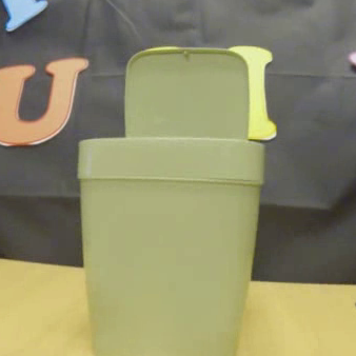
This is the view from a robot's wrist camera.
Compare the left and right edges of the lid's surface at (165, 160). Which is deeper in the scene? left
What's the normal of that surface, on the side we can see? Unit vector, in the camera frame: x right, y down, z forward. [-0.14, 0.02, -0.99]
